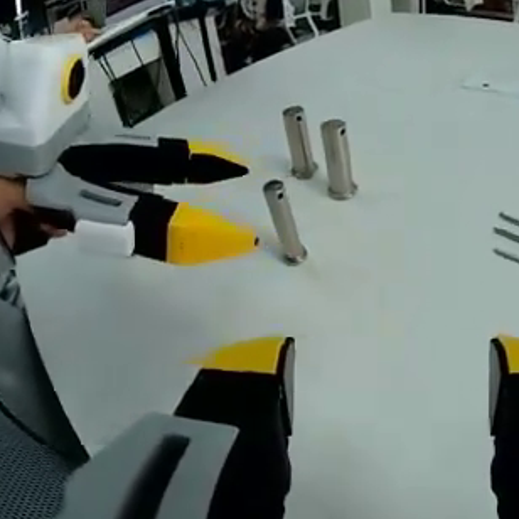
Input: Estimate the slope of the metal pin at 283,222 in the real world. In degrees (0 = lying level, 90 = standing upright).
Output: 87°
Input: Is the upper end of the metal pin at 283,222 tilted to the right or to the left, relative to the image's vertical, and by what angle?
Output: left by 17°
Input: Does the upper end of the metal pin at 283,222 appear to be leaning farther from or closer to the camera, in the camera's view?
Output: closer
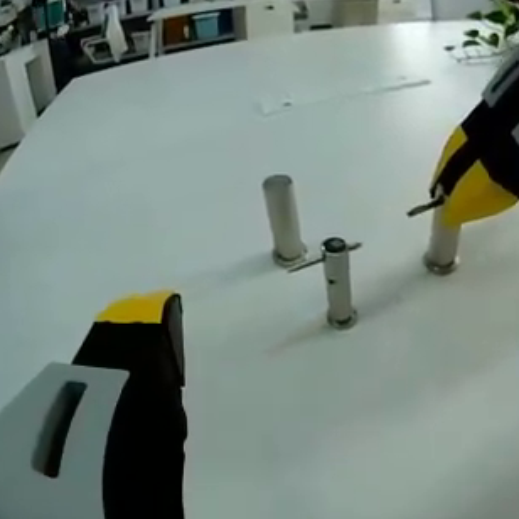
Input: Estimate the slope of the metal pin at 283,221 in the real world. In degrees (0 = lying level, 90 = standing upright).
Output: 89°
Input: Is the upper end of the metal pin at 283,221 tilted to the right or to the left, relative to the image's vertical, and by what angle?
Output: left by 10°
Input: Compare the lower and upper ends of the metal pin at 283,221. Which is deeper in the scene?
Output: lower
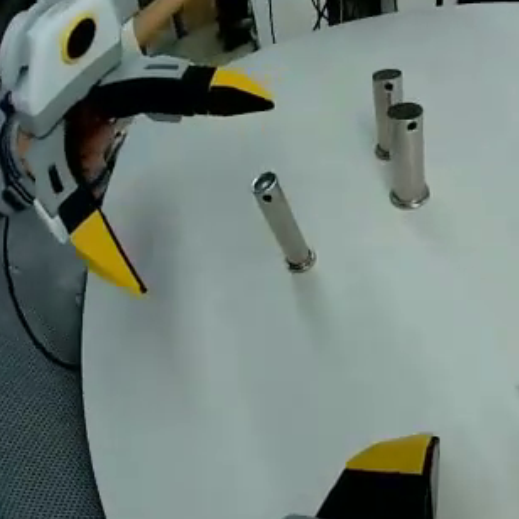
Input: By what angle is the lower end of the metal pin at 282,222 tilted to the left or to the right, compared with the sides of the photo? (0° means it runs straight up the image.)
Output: right by 26°
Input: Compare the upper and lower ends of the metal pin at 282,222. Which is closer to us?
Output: upper
